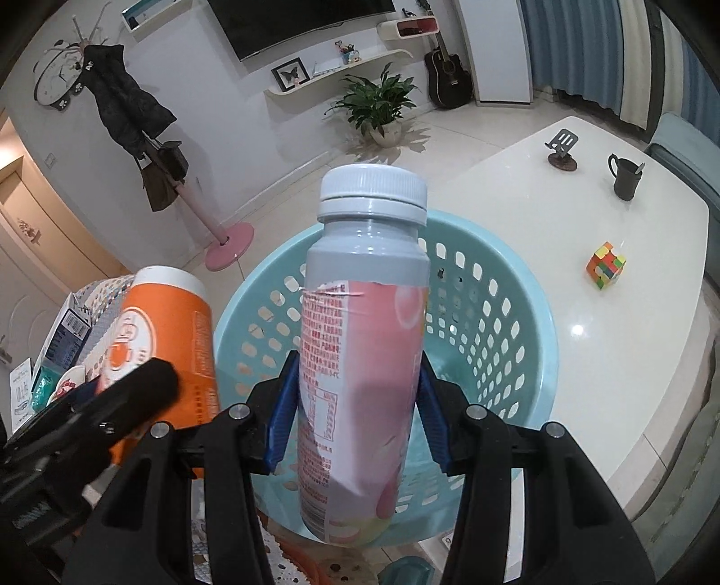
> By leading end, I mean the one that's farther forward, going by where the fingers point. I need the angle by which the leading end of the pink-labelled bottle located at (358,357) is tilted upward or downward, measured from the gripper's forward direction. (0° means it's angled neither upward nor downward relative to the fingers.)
75 degrees up
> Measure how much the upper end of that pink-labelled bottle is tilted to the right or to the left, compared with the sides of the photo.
5 degrees right
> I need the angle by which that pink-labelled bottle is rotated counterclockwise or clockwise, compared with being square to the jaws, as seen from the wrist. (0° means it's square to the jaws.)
5 degrees CW
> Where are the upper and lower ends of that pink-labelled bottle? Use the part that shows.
(373,163) and (341,546)
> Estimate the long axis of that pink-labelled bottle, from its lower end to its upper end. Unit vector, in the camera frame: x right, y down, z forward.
(0.08, -1.00, 0.00)
